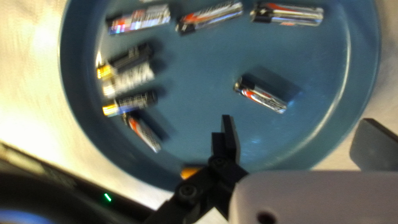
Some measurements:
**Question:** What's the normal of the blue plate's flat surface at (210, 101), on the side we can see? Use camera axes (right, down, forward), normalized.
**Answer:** (-0.02, 0.50, -0.87)

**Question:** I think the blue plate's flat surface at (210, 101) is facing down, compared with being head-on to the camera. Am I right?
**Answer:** Yep.

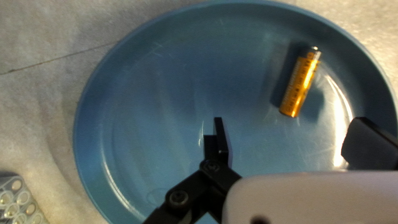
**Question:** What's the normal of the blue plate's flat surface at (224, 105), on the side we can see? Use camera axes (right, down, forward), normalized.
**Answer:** (-0.08, 0.37, -0.93)

